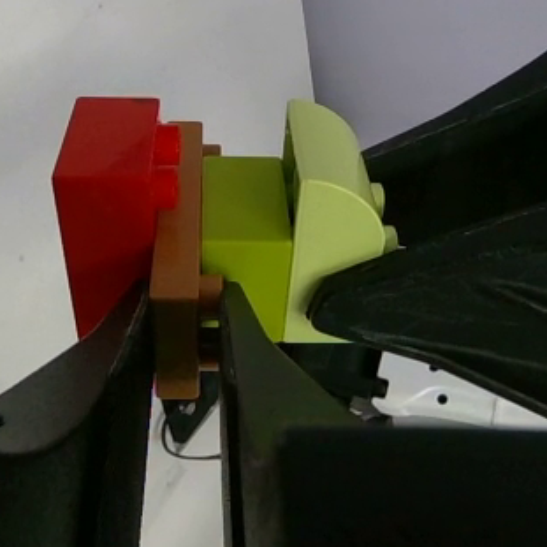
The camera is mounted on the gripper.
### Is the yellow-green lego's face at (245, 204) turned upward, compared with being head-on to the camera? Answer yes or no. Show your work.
Normal (right, down, forward): (0.09, -0.70, -0.70)
Result: yes

